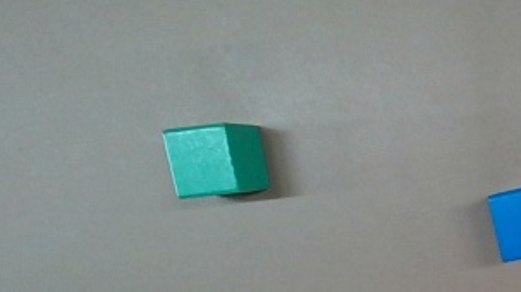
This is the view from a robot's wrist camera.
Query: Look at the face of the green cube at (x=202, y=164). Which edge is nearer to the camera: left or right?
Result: right
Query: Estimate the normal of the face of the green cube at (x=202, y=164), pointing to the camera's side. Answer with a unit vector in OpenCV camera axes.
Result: x=-0.45, y=0.00, z=-0.90
